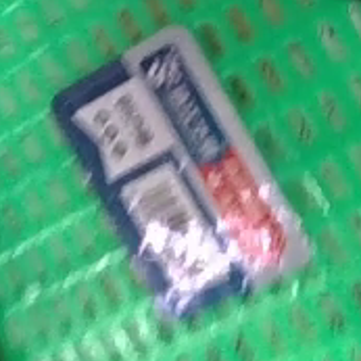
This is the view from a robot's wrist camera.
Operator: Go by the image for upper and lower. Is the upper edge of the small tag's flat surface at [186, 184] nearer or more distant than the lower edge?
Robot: nearer
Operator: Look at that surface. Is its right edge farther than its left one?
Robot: no
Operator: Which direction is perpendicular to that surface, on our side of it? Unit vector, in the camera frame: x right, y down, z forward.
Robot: x=-0.21, y=0.21, z=-0.95
